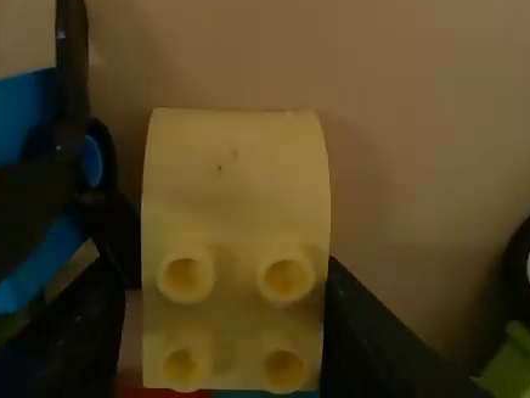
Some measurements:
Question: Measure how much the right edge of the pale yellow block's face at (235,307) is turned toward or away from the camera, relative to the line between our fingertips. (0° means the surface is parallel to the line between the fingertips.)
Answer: 1° away from the camera.

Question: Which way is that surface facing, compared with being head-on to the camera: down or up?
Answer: Down.

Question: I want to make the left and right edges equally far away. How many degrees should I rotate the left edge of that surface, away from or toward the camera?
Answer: Turn it 4° away from the camera.

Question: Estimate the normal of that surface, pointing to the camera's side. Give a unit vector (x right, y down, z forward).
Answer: x=0.12, y=0.28, z=-0.95

